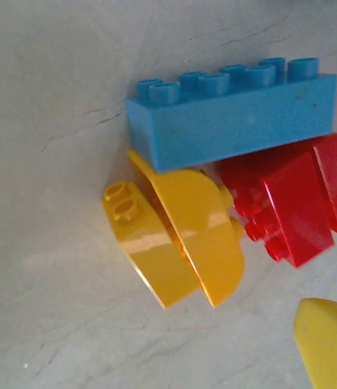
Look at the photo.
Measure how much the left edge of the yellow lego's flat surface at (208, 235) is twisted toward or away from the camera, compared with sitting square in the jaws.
Toward by 14 deg
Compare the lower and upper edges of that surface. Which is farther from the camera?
Lower
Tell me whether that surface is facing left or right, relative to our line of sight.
Right
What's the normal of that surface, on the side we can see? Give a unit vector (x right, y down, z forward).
(0.33, 0.38, -0.86)
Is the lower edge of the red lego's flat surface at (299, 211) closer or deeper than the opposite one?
Deeper
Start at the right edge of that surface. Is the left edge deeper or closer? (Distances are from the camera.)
Closer
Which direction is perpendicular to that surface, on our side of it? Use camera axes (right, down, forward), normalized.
(0.34, 0.38, -0.86)
